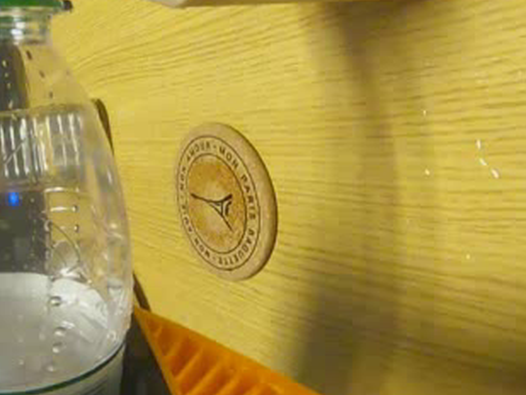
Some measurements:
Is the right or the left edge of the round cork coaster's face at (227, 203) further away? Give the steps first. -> Normal (right, down, forward): (-0.78, 0.19, -0.60)
Result: The left edge.
